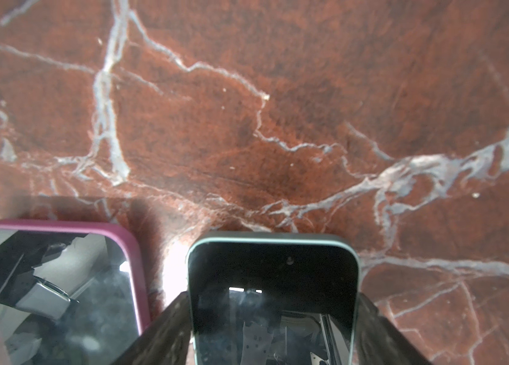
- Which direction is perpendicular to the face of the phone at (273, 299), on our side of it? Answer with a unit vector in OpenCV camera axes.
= x=-0.11, y=0.21, z=-0.97
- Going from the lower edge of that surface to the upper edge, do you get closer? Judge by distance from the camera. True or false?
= true
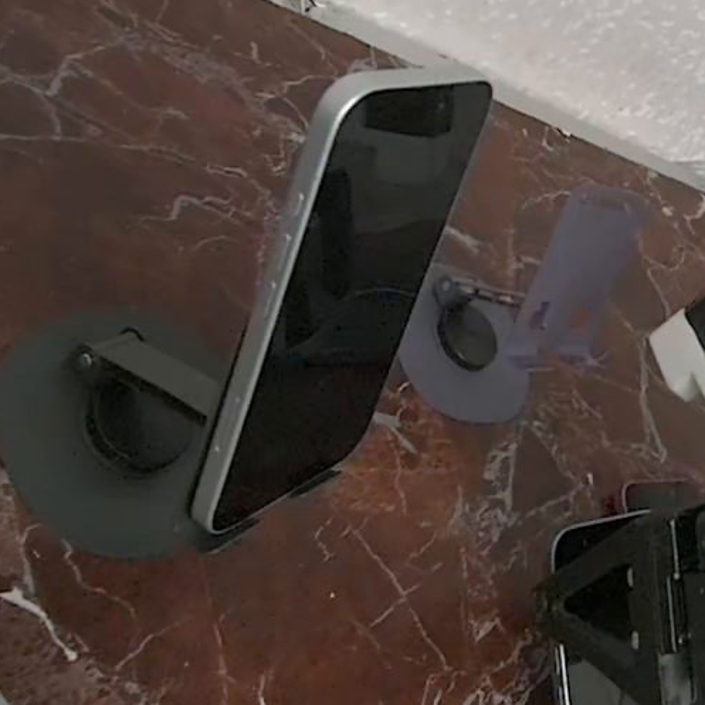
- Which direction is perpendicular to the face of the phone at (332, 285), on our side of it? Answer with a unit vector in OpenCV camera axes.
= x=0.72, y=0.55, z=-0.43
